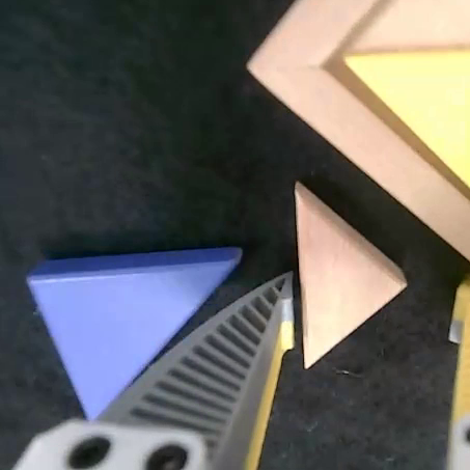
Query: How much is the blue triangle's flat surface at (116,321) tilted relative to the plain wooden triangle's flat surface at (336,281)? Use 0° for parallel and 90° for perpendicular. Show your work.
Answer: Normal (right, down, forward): [-0.13, 0.47, -0.87]
Other normal: [-0.17, 0.46, -0.87]
Result: 2°
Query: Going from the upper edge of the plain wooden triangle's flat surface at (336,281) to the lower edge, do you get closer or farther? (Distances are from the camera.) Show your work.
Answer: Normal (right, down, forward): [-0.17, 0.46, -0.87]
Result: farther
